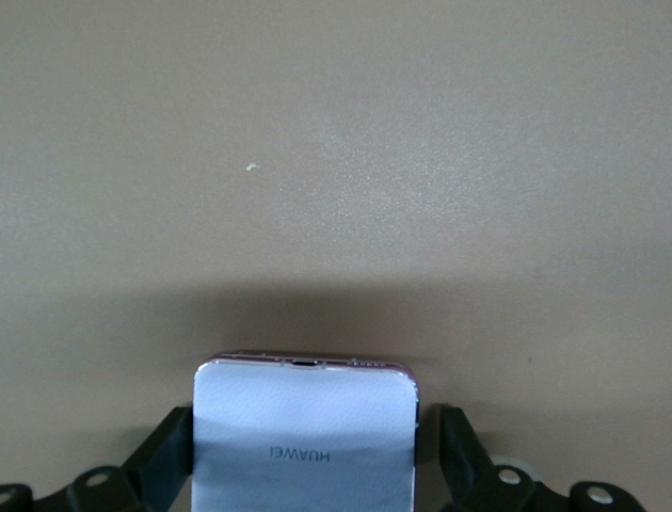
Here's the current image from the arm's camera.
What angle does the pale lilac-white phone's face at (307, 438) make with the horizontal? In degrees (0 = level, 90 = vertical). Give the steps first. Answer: Normal (right, down, forward): [-0.07, -0.01, -1.00]
Up: [-0.05, 0.02, -1.00]
Result: 2°
